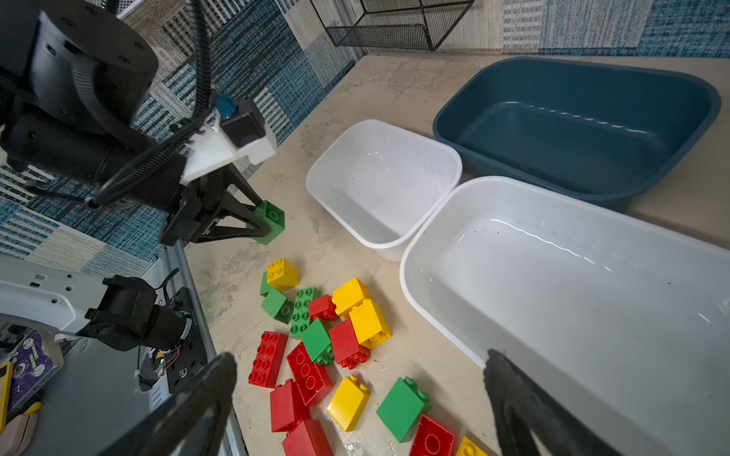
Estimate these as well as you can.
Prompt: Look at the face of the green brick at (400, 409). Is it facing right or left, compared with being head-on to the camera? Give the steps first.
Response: Normal (right, down, forward): (-0.41, -0.52, -0.75)
Result: Left

